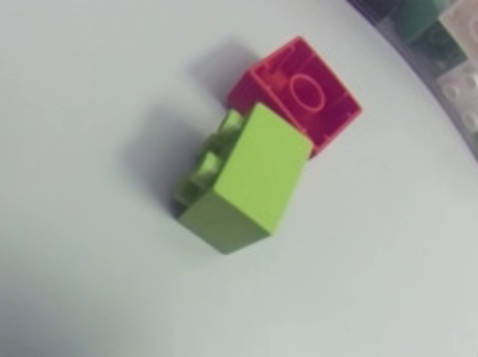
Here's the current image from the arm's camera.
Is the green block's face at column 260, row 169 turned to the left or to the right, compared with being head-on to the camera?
right

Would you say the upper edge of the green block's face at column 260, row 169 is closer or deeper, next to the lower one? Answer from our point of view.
deeper

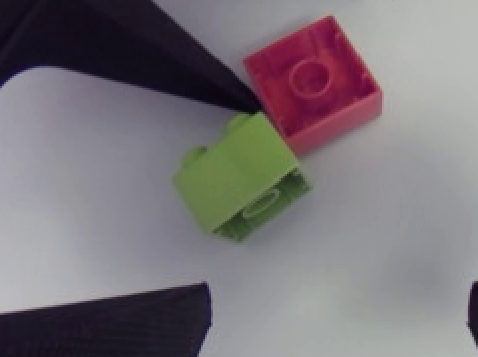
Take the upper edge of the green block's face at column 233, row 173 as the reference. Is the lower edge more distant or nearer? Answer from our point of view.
nearer

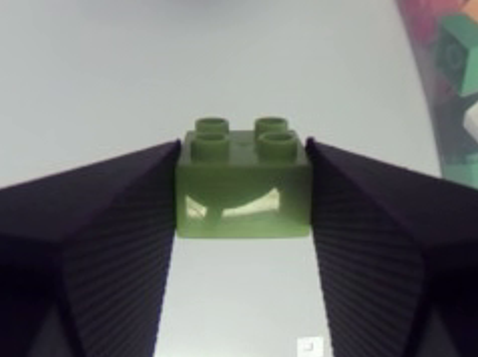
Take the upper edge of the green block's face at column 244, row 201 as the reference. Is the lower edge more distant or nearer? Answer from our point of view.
more distant

